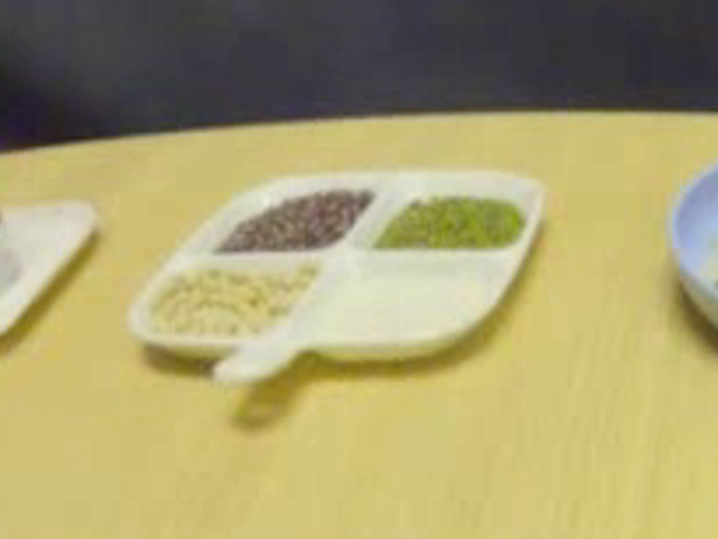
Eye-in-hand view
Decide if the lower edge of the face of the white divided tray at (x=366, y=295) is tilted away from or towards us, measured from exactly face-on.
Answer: towards
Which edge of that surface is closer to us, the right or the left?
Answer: right
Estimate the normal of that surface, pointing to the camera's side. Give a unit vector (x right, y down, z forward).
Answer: [-0.16, -0.86, -0.49]
